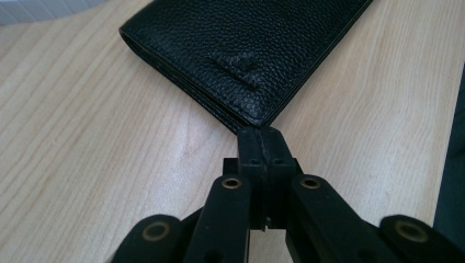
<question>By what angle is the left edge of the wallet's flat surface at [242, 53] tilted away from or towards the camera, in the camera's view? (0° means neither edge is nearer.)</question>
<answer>7 degrees towards.</answer>
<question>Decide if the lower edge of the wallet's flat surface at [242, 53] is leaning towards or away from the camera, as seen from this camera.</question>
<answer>Towards.</answer>
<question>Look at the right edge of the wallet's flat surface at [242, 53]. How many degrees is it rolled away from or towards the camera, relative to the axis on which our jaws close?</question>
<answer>3 degrees away.</answer>
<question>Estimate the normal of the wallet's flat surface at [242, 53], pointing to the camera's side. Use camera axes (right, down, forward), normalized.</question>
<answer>x=0.05, y=-0.30, z=-0.95</answer>
